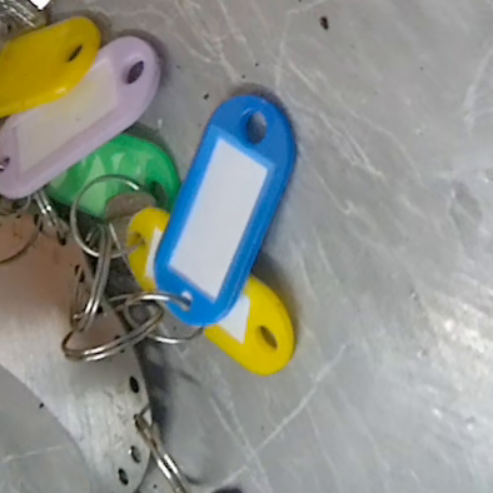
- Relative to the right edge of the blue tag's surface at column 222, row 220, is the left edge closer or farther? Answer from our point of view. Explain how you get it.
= Normal (right, down, forward): (-0.59, 0.15, -0.79)
Result: Farther.
